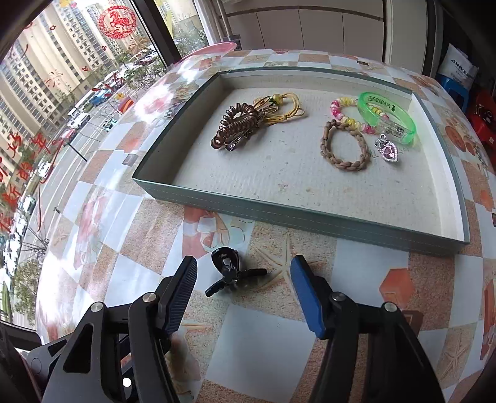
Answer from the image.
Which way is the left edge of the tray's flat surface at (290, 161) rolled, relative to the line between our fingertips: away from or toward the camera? Away
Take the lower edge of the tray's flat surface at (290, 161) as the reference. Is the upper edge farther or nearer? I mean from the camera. Farther
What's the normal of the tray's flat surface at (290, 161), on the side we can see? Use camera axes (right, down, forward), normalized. x=-0.22, y=-0.48, z=-0.85
